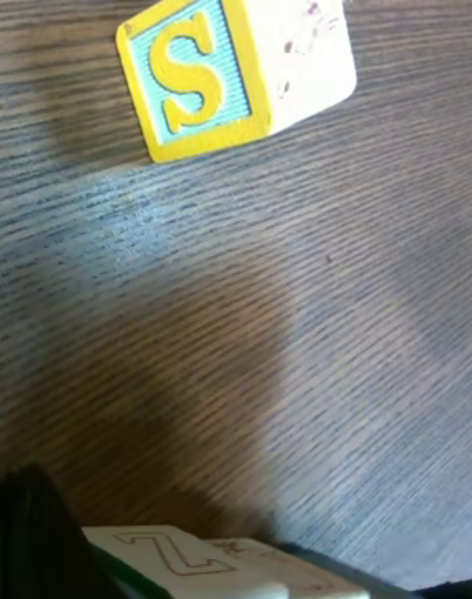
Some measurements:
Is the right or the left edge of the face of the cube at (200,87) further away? Left
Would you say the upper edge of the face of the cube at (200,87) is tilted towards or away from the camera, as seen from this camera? Towards
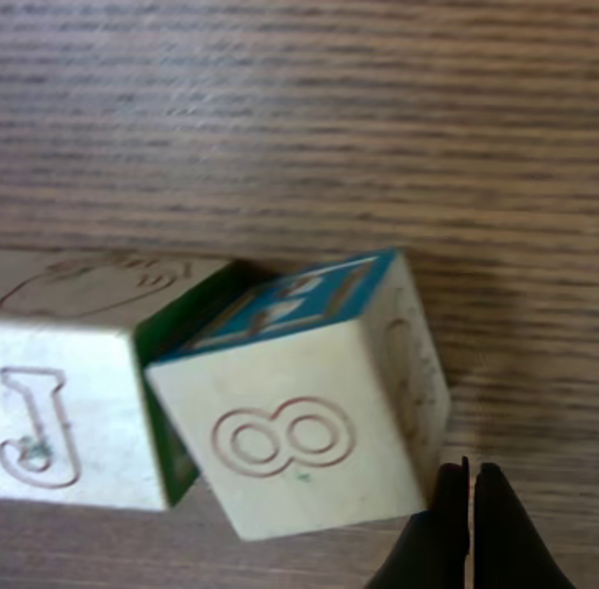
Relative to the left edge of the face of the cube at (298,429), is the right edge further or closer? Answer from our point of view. Closer
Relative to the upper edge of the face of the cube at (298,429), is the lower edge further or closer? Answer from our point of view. Further
